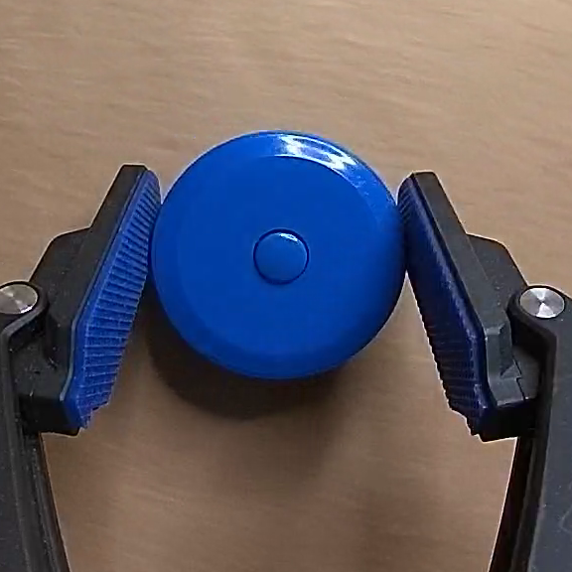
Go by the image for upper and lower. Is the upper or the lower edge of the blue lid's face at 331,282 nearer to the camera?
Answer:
the upper edge
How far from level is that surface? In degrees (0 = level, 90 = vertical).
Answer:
10 degrees
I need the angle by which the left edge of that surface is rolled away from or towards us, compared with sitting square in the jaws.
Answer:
1 degree towards us
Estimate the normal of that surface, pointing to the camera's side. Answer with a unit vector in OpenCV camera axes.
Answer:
[0.04, 0.17, -0.98]
